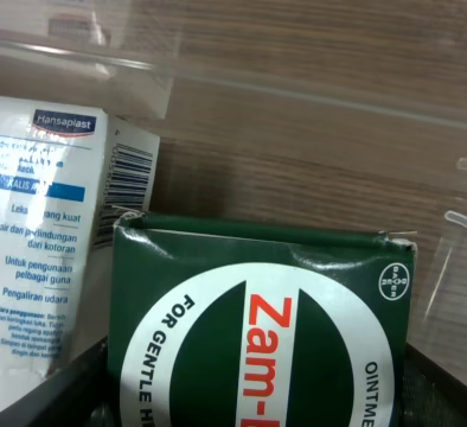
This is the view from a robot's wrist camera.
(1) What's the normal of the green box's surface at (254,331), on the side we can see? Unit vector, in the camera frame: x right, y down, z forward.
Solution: [-0.06, 0.02, -1.00]
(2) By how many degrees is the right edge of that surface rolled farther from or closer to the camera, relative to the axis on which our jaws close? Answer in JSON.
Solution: {"direction": "farther", "degrees": 1}
